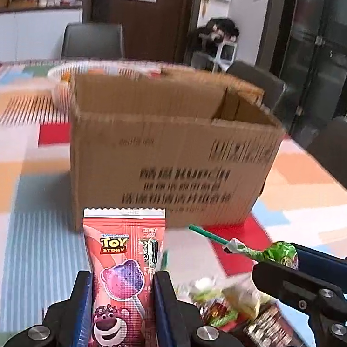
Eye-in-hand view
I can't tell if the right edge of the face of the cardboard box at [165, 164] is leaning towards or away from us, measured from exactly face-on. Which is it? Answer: Away.
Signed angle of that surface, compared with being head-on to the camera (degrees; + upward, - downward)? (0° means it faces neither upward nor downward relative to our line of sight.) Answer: -36
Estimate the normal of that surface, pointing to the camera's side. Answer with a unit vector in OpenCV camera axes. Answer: x=0.27, y=0.59, z=-0.76
